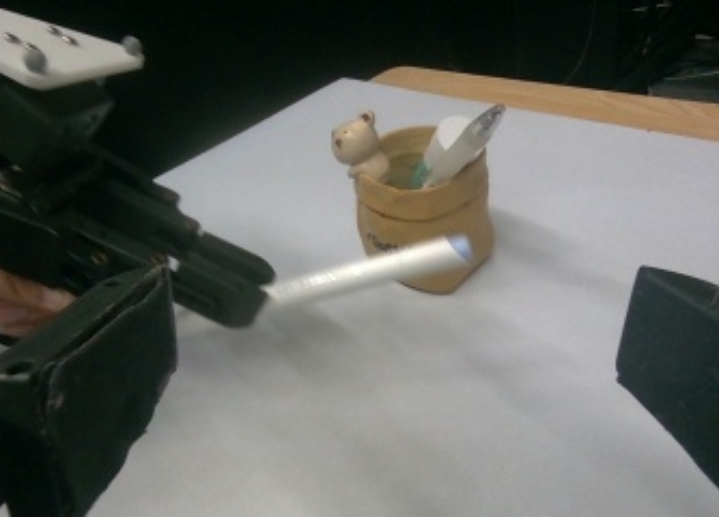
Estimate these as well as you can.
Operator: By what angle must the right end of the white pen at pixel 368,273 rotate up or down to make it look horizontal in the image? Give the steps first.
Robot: Ends: right 470,247; left 266,298
Result: turn it 14° down
